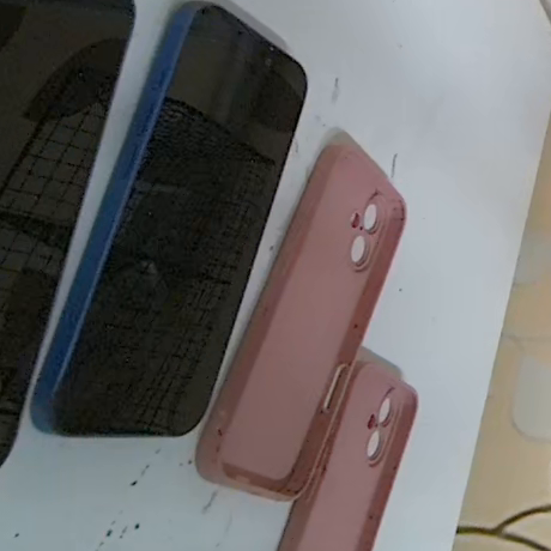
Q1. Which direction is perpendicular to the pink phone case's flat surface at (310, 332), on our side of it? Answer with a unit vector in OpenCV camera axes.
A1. x=0.83, y=0.16, z=-0.54

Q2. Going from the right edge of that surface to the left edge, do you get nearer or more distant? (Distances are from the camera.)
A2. nearer

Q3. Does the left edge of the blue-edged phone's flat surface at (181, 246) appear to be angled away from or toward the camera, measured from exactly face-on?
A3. toward

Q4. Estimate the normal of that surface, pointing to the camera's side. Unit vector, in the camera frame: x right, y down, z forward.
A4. x=0.81, y=0.15, z=-0.56

